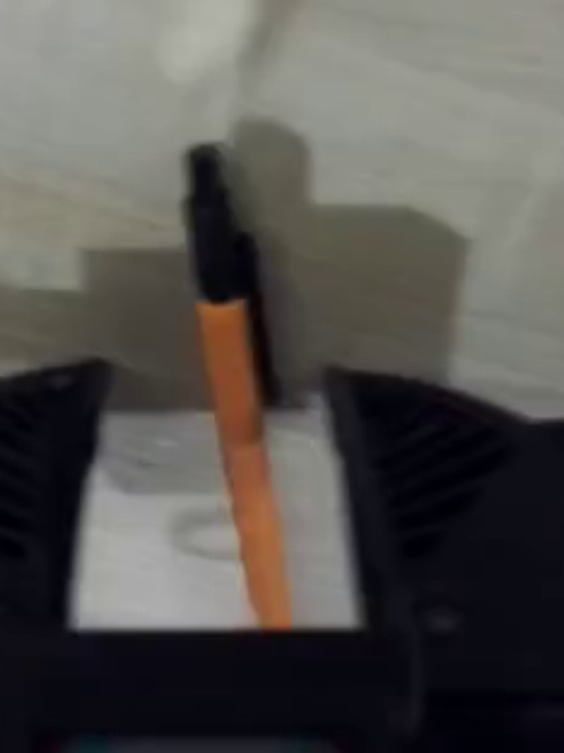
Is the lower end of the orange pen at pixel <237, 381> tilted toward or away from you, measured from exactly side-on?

away

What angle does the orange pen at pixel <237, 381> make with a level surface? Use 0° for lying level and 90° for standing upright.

1°

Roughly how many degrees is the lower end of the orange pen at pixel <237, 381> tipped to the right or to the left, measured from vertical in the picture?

right by 8°

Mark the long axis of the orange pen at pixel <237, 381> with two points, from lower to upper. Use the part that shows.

<269, 628> and <206, 145>

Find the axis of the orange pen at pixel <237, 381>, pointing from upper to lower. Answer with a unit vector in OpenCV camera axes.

(0.08, 0.80, 0.59)

